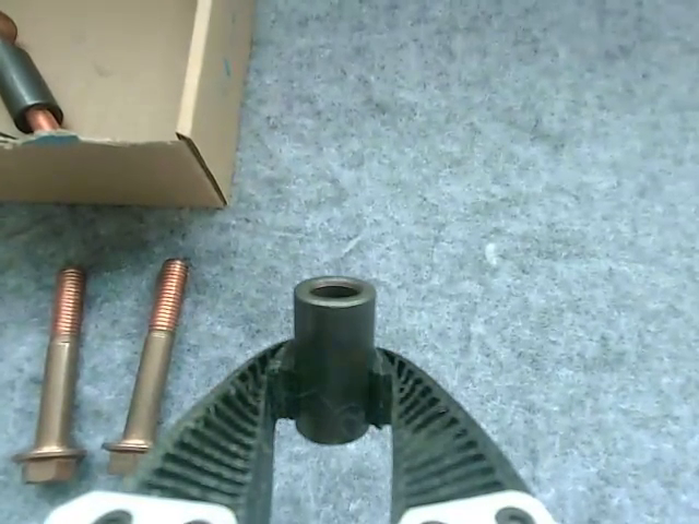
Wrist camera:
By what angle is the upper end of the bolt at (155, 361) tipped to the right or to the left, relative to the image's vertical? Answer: Right by 12°.
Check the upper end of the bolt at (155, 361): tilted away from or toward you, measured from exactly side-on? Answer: Away.
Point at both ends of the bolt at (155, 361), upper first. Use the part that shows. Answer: (177, 259) and (130, 475)
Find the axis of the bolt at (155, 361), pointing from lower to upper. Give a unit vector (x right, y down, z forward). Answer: (0.06, -0.92, 0.38)
